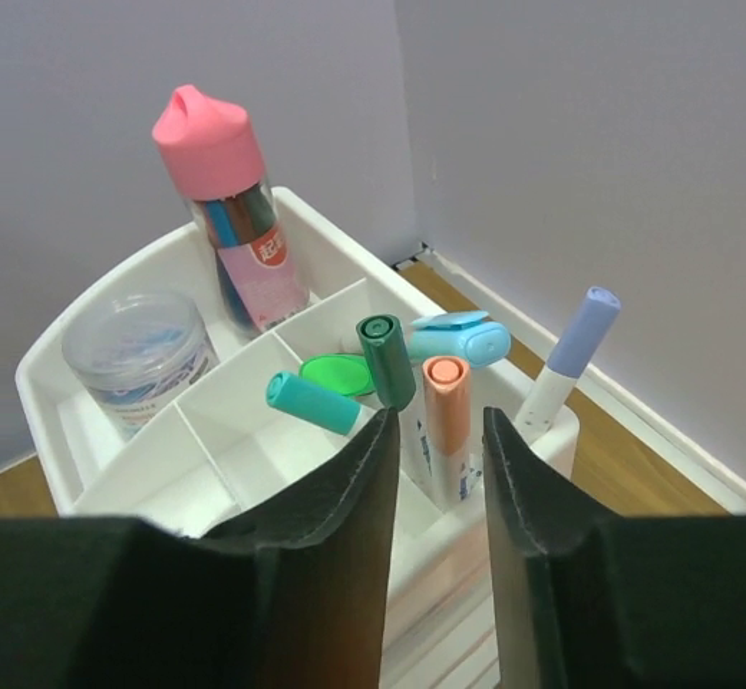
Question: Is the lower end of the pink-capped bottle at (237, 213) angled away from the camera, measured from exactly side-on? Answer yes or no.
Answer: Yes

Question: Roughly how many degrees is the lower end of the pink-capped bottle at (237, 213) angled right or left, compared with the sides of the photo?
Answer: 21 degrees right

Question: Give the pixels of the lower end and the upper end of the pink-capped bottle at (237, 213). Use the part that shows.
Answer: (280, 326) and (189, 84)

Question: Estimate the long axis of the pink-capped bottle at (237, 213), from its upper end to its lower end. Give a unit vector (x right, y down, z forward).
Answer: [0.18, 0.74, 0.64]

